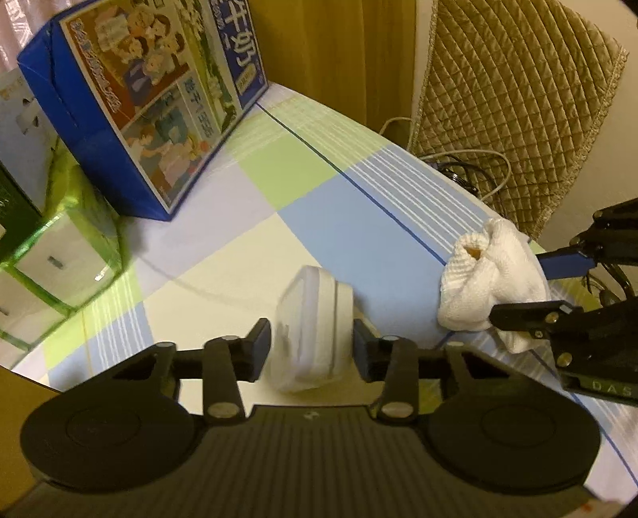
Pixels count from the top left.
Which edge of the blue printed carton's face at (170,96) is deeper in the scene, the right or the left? the right edge
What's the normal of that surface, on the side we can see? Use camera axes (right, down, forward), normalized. [0.96, 0.16, -0.24]
